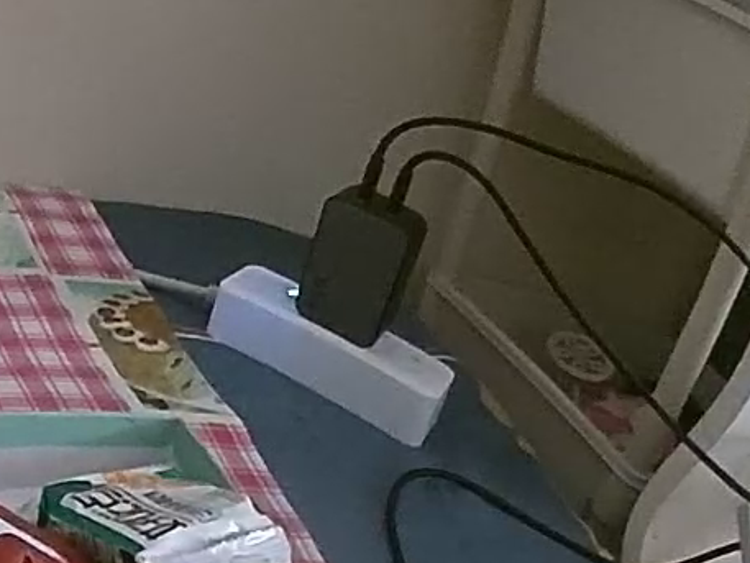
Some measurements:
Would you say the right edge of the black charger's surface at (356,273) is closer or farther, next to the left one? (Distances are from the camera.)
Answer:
Closer
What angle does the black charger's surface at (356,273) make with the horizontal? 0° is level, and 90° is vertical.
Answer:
89 degrees
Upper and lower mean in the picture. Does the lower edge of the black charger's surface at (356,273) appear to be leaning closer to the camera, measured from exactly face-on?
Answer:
No
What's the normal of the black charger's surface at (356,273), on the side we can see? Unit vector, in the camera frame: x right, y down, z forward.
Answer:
x=-0.25, y=0.21, z=-0.94
